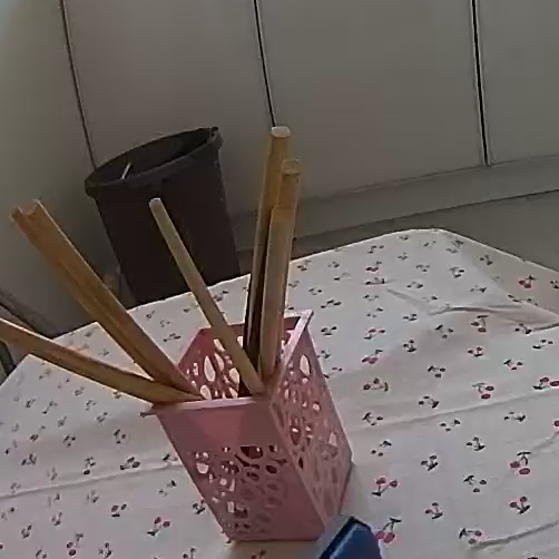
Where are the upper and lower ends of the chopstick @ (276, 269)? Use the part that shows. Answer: (291, 160) and (267, 380)
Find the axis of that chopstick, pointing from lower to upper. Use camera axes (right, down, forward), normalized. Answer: [0.08, -0.72, -0.69]
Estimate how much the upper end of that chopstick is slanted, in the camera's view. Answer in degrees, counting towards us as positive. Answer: 45
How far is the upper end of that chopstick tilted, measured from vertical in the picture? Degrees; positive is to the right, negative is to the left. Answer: 6
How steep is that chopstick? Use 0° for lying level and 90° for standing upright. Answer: 62 degrees
